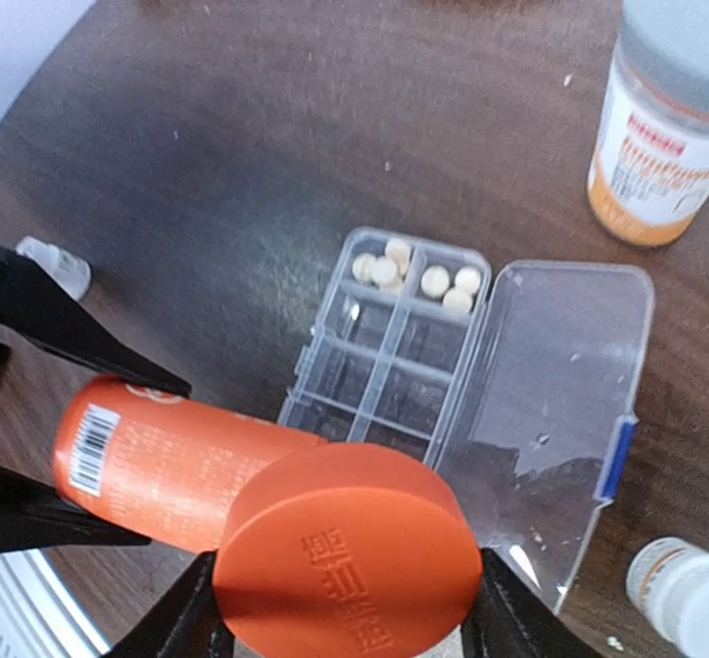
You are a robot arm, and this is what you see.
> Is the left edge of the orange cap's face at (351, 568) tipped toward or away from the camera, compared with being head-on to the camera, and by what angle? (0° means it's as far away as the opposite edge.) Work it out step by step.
Normal (right, down, forward): [0.08, 0.20, -0.98]
Result: Toward by 6°.
